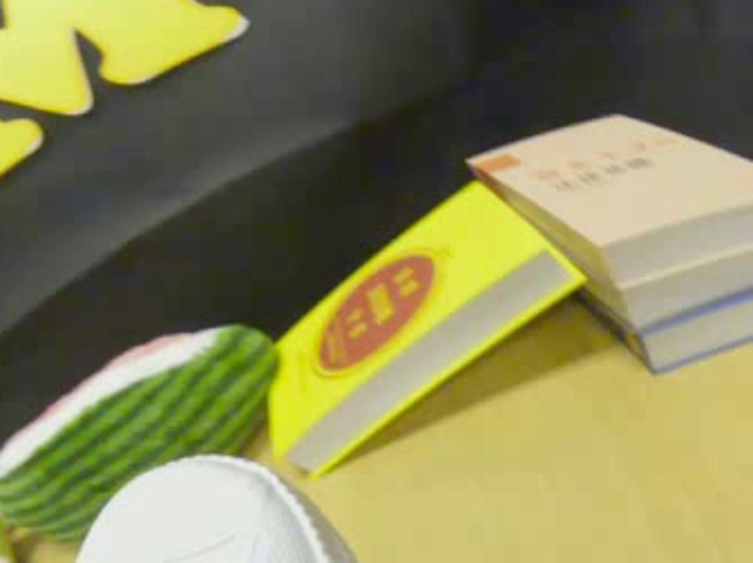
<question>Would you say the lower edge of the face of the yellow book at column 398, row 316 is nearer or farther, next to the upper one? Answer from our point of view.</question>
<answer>Nearer.</answer>
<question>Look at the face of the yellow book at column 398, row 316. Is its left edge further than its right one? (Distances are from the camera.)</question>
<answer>Yes.</answer>
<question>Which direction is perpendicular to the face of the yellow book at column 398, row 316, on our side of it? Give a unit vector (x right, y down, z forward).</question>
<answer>x=-0.72, y=-0.59, z=-0.38</answer>
